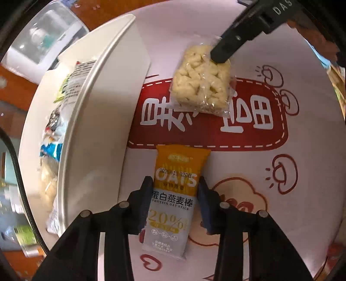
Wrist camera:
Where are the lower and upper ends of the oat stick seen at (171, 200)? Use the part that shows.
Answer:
(157, 255) and (184, 144)
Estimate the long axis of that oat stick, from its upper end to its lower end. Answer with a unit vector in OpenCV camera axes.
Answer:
(-0.22, 0.96, -0.18)
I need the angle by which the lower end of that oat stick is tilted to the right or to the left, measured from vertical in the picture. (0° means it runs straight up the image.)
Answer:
Left by 14 deg
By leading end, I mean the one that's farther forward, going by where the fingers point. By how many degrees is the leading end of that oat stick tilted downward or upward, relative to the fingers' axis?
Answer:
Up by 67 deg
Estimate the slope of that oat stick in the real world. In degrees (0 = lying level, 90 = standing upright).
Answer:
0 deg
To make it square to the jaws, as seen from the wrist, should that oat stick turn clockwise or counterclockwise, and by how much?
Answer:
Turn it CCW by 13 deg
